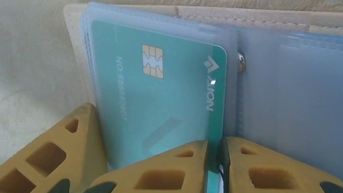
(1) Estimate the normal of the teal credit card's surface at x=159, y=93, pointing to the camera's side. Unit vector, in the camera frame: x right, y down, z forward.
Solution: (-0.59, 0.42, -0.69)
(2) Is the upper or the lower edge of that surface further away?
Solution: The lower edge
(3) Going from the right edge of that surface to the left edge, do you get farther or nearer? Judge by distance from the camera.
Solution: Farther
